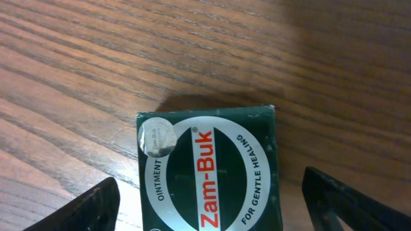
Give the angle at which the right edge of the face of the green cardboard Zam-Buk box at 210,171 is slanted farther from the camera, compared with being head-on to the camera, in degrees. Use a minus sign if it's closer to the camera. -1
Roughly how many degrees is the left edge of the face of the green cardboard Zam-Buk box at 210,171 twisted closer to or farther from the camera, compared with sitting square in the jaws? 3° farther
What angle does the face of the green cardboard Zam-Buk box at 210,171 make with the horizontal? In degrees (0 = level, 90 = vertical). 1°
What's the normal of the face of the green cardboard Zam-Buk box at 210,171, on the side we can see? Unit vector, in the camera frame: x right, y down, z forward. [-0.05, 0.00, -1.00]
